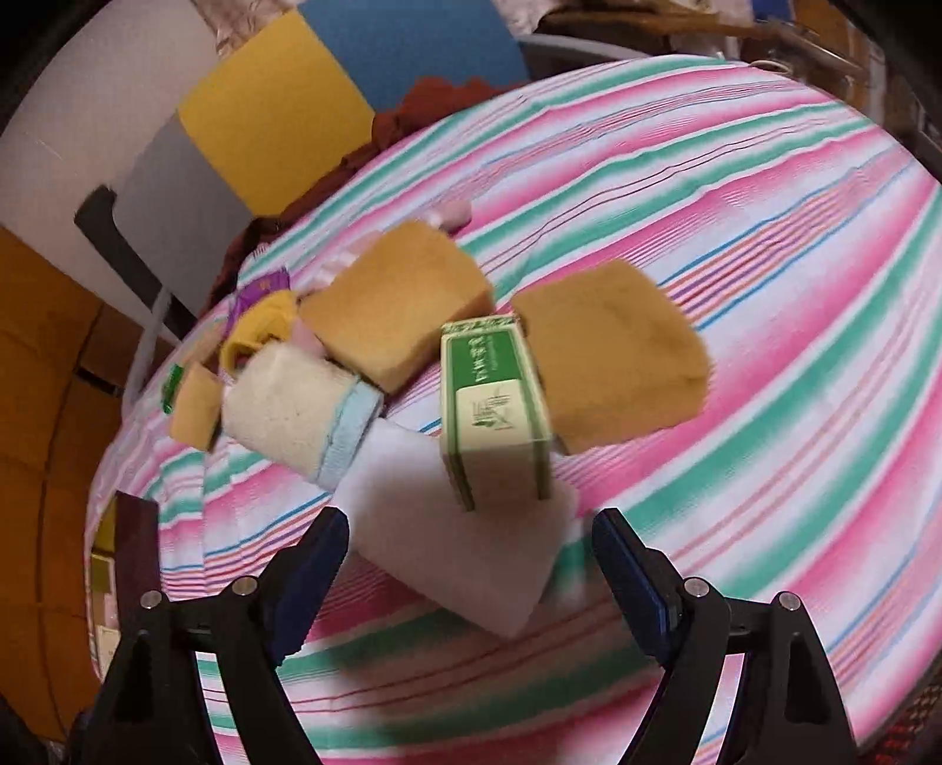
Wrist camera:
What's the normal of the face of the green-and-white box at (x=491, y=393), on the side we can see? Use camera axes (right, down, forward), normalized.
x=-0.17, y=-0.74, z=-0.65
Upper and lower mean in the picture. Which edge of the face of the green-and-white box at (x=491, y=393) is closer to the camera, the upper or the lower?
the lower edge
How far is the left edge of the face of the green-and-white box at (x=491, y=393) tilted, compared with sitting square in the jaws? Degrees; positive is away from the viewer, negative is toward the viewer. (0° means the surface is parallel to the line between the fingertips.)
10
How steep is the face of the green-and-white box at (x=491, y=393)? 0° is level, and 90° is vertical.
22°
